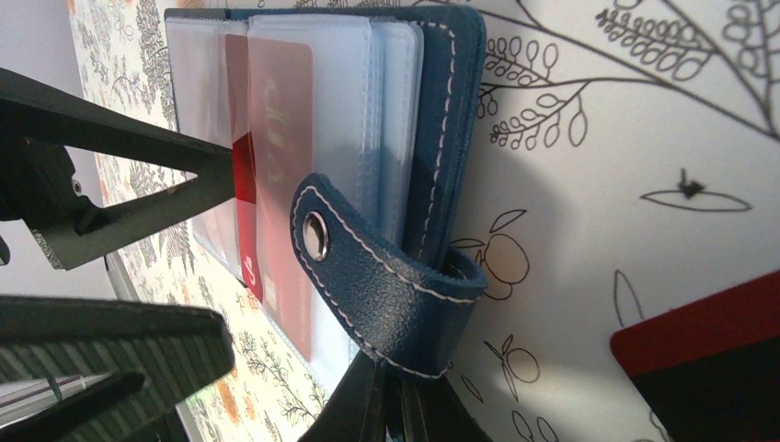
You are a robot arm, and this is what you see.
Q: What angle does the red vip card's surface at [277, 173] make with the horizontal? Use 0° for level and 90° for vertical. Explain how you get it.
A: Normal (right, down, forward): [-0.76, 0.18, -0.63]
Up: [-0.74, 0.20, -0.65]
Result: 2°
